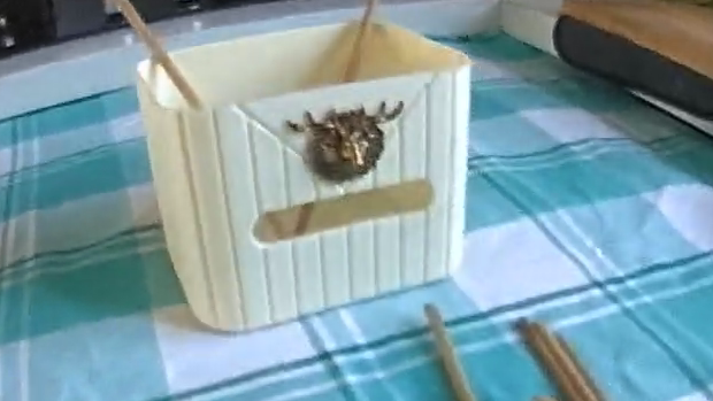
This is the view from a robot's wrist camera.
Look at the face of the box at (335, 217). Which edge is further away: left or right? right
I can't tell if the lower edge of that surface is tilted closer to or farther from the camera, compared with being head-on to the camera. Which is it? farther
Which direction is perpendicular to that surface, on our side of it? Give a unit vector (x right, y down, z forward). x=0.39, y=0.41, z=-0.82
